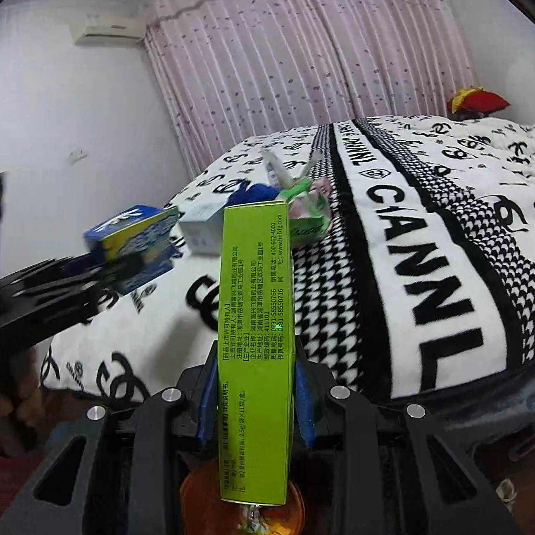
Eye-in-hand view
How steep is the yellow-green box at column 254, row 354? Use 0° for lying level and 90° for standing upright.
32 deg
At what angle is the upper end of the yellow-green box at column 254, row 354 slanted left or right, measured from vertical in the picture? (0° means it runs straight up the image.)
Right by 1 deg
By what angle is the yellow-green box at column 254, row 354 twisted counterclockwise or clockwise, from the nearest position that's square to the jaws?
Clockwise by 1 deg
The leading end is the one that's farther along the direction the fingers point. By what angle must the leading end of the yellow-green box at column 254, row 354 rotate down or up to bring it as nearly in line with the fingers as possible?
Turn it down by 58 deg
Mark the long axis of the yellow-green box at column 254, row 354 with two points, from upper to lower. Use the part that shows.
column 256, row 200 and column 252, row 505
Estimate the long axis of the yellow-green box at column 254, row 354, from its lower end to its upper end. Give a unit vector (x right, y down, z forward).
(0.00, -0.93, 0.36)
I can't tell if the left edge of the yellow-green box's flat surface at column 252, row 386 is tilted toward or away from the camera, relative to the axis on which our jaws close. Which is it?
Away
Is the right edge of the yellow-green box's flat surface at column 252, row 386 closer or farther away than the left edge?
Closer
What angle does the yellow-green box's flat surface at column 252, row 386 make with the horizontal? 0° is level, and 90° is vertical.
33 deg
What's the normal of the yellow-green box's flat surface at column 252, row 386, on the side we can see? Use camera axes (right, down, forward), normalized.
(-0.13, -0.37, -0.92)
